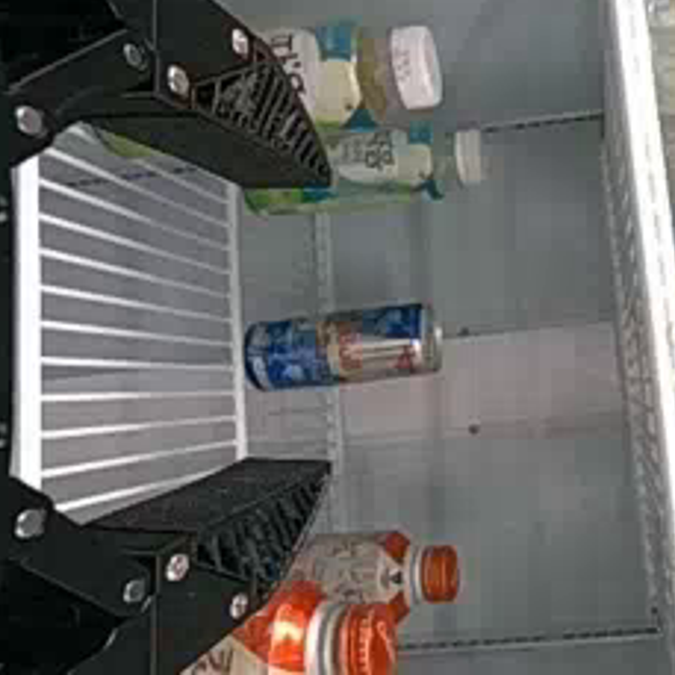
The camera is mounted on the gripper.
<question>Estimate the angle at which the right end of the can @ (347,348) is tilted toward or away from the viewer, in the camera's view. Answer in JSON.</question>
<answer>{"direction": "toward", "degrees": 21}</answer>
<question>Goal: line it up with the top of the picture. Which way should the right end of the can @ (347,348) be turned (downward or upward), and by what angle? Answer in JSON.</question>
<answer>{"turn": "down", "degrees": 5}</answer>
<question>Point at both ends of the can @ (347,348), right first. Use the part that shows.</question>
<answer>(441,340) and (244,358)</answer>
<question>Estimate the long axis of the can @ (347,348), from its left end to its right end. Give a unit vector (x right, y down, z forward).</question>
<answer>(0.93, -0.09, -0.36)</answer>
